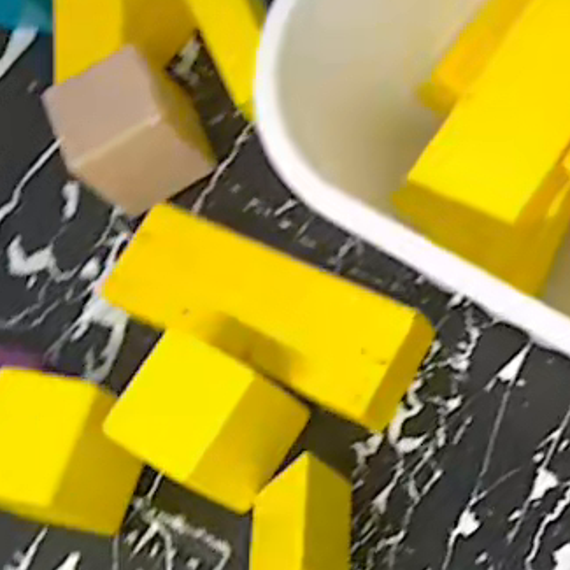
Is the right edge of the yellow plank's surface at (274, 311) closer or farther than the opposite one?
closer
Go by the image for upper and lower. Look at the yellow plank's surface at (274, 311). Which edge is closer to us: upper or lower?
the lower edge
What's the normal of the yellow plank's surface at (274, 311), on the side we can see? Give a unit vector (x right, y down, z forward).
x=-0.46, y=-0.38, z=-0.80
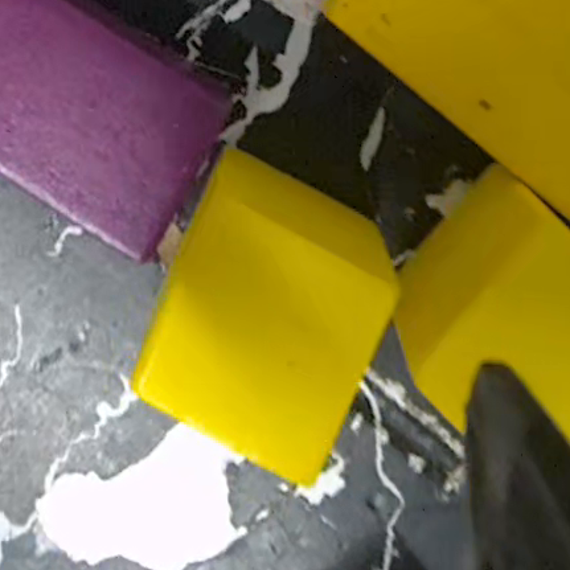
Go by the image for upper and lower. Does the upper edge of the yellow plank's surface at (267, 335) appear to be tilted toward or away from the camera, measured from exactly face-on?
toward the camera
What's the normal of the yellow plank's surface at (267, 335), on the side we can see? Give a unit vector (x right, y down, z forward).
x=0.01, y=0.38, z=-0.93
